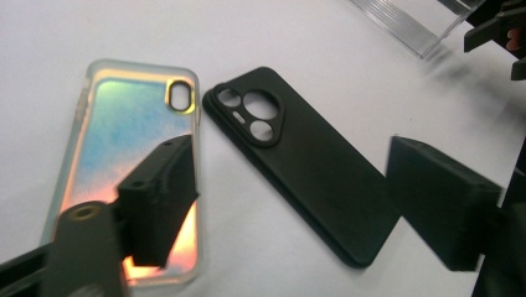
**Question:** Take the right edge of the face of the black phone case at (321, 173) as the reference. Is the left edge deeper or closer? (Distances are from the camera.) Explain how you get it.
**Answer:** Normal (right, down, forward): [0.29, -0.50, -0.82]
Result: Closer

